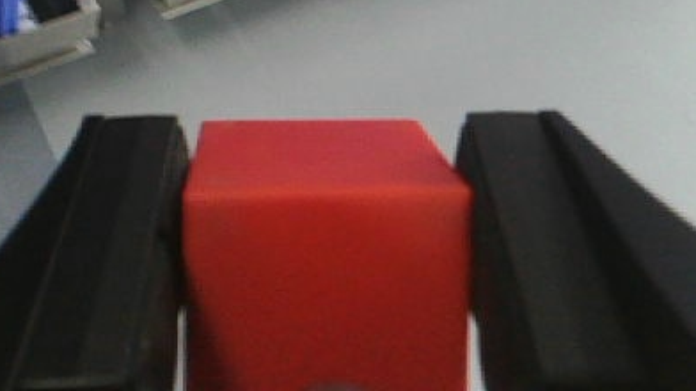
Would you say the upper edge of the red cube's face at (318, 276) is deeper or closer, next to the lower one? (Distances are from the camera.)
Closer
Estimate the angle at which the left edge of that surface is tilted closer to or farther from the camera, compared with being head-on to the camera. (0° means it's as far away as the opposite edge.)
0°
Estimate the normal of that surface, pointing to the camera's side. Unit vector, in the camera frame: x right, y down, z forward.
x=0.04, y=0.37, z=-0.93
